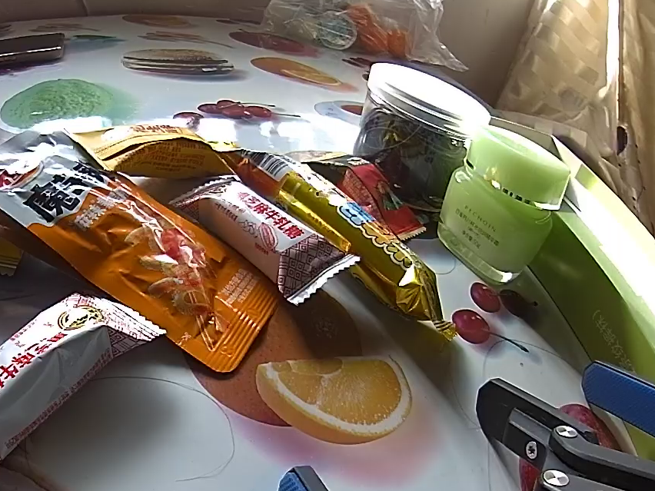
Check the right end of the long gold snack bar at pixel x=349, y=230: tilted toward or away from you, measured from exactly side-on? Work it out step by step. Ends: right x=456, y=330; left x=233, y=142
Axis, left to right (right, down, forward): [0.69, 0.59, -0.43]
Result: toward
